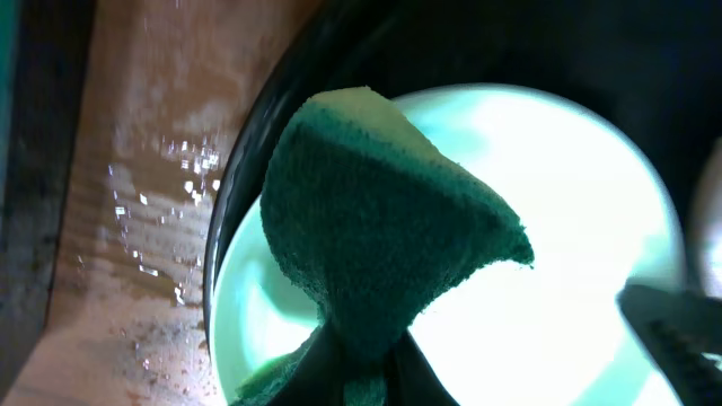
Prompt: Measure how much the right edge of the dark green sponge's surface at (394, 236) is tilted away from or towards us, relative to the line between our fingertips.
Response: towards by 6°

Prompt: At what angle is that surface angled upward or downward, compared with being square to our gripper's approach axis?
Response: up by 24°

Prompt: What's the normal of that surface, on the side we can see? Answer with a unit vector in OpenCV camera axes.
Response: (-0.11, 0.04, -0.99)

